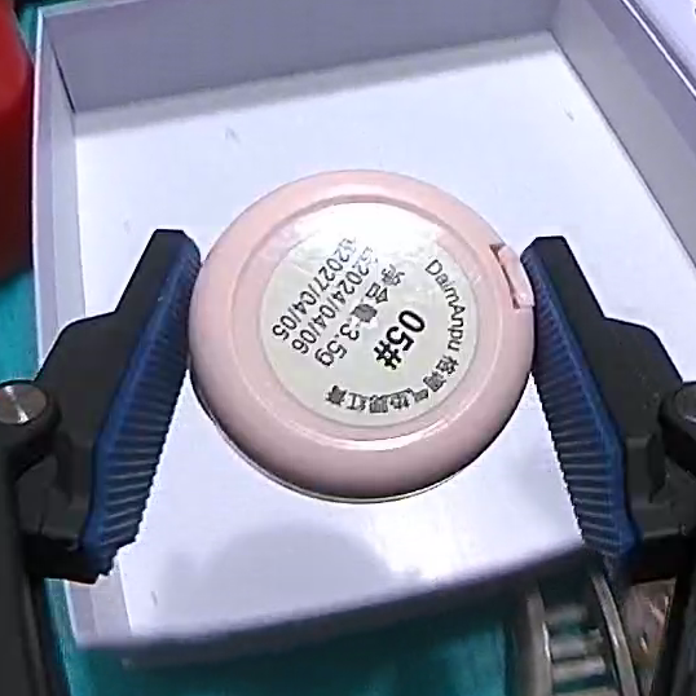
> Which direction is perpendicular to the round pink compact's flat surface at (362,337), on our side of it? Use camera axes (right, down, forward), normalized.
[0.03, -0.24, -0.97]
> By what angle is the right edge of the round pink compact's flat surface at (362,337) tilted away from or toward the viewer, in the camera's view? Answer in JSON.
{"direction": "away", "degrees": 3}
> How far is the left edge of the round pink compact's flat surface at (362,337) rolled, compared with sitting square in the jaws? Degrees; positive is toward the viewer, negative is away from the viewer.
1
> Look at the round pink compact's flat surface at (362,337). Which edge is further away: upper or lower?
The upper edge.
